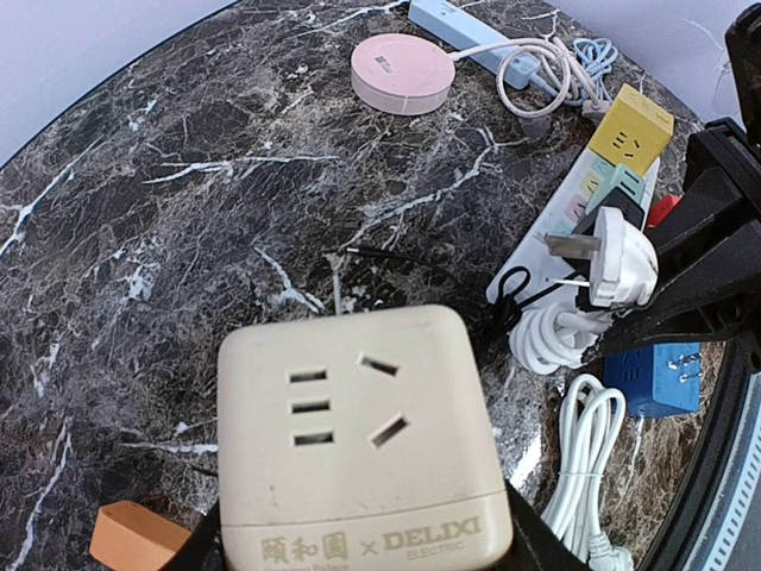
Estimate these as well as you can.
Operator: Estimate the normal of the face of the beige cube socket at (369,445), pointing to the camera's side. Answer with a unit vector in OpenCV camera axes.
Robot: x=0.04, y=-0.56, z=-0.83
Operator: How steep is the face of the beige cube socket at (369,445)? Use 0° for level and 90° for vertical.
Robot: 13 degrees
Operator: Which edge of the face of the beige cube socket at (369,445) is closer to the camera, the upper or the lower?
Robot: lower
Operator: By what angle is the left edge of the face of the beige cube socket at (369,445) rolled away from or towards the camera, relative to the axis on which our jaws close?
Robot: towards by 3 degrees
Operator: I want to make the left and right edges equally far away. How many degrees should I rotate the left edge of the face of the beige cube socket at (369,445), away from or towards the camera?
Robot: turn it away from the camera by 1 degree
